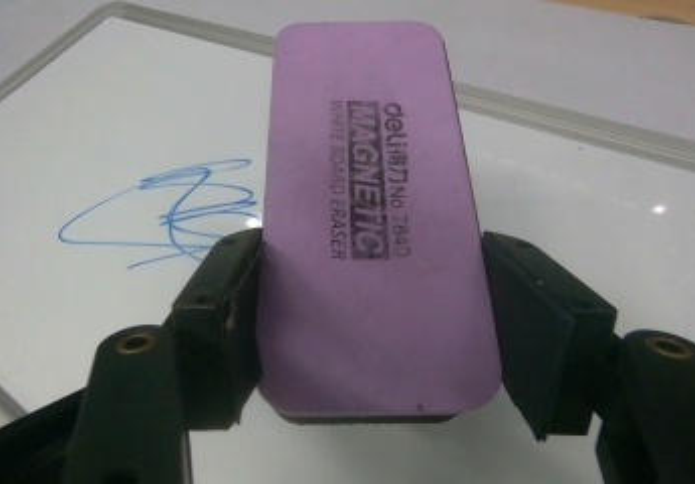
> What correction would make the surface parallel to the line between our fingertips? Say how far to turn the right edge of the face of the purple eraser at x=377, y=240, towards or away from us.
turn it 2 degrees away from us
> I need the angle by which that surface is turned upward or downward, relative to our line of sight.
22 degrees up
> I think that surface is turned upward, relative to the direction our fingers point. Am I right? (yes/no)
yes
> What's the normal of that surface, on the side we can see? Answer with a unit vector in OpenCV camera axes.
(0.02, -0.38, -0.93)
